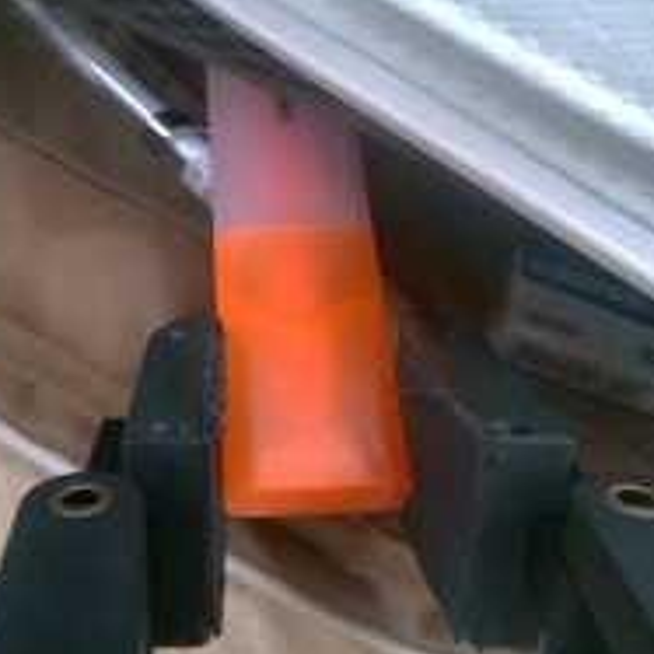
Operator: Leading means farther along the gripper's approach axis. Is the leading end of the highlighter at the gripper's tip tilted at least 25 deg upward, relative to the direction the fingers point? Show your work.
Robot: Ends: upper (278, 59); lower (321, 514)
Axis, lower to upper (right, down, forward): [-0.10, -0.86, 0.51]
Fingers: [-0.11, -0.30, 0.95]
Result: yep
